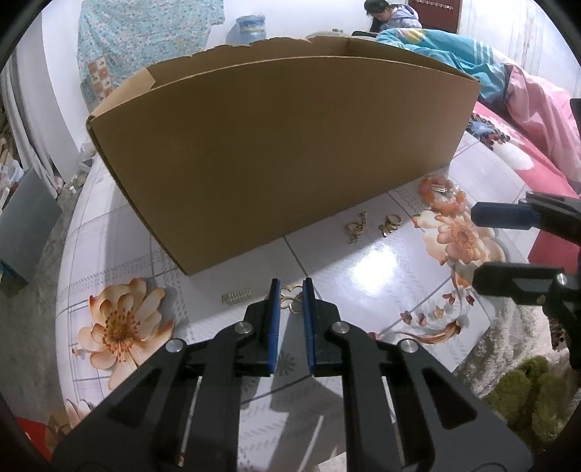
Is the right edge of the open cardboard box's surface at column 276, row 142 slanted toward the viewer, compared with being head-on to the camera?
No.
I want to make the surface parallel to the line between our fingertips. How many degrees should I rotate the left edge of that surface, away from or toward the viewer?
Turn it 27° away from the viewer.
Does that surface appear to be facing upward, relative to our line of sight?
No.
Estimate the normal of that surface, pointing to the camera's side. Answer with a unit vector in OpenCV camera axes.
[0.45, 0.74, -0.50]
